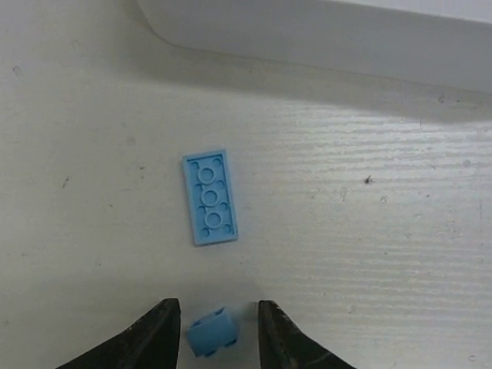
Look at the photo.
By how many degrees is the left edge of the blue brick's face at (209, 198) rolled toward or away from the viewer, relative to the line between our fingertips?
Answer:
Away by 4 degrees
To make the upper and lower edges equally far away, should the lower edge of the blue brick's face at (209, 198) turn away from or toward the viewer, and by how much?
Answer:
Turn it away from the viewer by 5 degrees
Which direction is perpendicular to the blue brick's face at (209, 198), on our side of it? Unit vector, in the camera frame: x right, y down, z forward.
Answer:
(-0.07, -0.11, -0.99)
